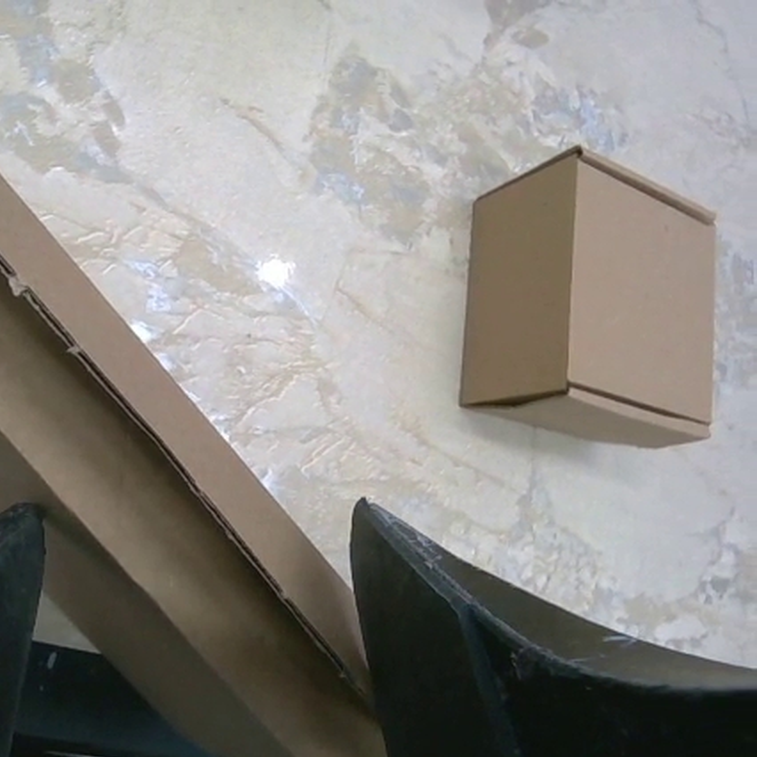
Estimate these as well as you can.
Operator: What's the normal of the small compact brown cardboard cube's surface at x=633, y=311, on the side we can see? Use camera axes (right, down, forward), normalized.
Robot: [0.62, -0.14, -0.77]
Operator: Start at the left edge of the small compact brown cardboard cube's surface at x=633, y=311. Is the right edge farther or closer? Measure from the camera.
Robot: Farther.
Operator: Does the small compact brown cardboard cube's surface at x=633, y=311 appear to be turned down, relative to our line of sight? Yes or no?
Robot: No.
